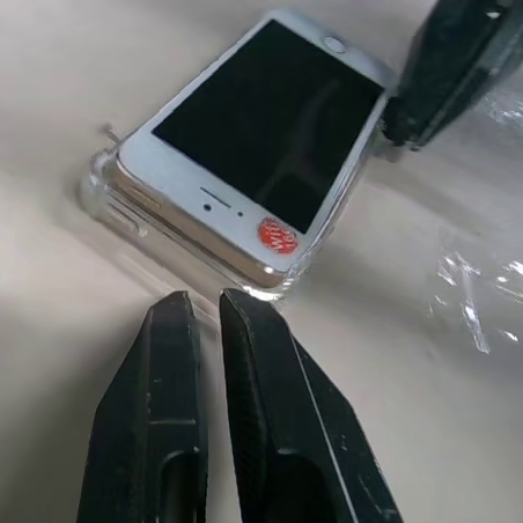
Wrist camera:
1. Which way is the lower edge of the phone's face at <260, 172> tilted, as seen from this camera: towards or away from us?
towards us
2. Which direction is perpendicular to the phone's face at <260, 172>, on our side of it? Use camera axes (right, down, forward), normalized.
[0.42, -0.54, -0.73]
